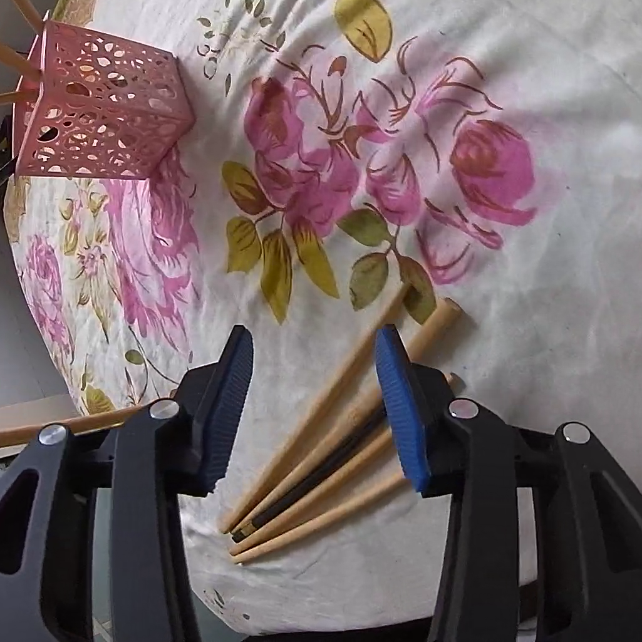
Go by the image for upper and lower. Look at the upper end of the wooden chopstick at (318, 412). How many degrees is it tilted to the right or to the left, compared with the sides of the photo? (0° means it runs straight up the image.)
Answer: right by 37°
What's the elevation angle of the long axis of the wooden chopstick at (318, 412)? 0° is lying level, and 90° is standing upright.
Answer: 2°
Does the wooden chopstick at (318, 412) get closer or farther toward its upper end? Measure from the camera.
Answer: closer
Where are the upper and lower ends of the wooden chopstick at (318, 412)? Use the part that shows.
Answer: (406, 283) and (222, 532)
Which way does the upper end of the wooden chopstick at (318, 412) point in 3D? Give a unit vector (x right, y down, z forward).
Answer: (0.45, -0.76, -0.47)
